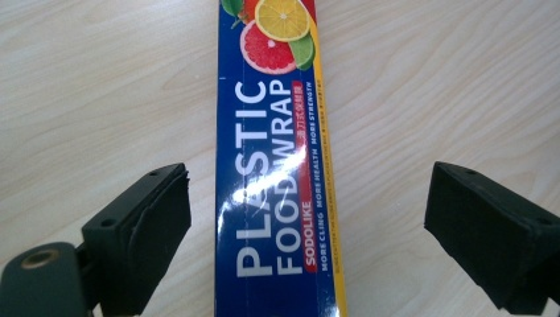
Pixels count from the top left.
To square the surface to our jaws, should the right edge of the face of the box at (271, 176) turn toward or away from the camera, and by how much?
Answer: turn it toward the camera by 6°
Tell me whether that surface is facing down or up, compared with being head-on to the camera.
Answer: up
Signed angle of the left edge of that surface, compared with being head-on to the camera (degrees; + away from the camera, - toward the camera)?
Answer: -5
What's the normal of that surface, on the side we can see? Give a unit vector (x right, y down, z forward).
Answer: x=0.11, y=-0.29, z=-0.95
